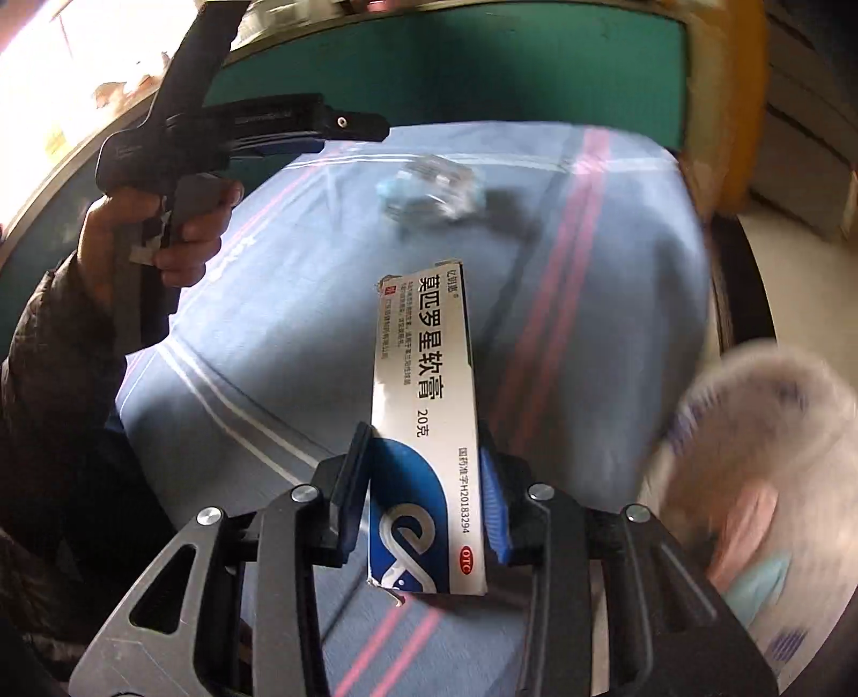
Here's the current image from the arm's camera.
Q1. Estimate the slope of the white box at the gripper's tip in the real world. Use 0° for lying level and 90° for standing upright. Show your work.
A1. Ends: lower (422, 596); upper (427, 261)
Axis, upper to lower (right, down, forward): [-0.01, 0.88, -0.48]
Up: [-0.23, -0.55, -0.80]
Result: 6 deg

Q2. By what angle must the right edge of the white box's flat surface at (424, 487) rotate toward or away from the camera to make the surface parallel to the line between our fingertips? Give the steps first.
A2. Normal (right, down, forward): [-0.34, -0.42, -0.84]
Line between the fingertips: [1.00, 0.00, 0.01]
Result: Turn it 21 deg away from the camera

